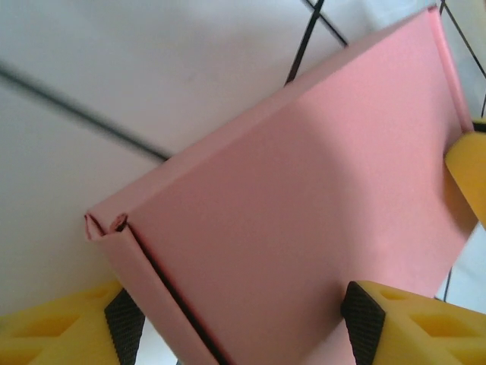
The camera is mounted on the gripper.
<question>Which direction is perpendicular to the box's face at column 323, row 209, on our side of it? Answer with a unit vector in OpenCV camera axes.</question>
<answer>(0.53, -0.02, -0.85)</answer>
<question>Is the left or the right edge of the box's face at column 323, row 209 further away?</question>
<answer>right</answer>
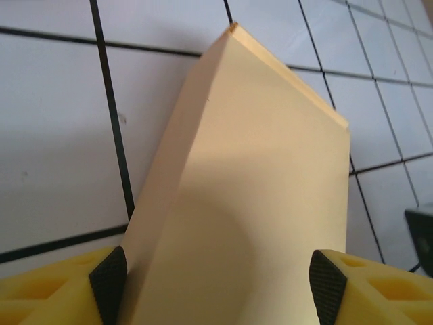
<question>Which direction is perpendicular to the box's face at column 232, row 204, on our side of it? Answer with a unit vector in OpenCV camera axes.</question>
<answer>(0.58, -0.21, -0.79)</answer>
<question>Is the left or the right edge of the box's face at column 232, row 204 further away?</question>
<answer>right</answer>
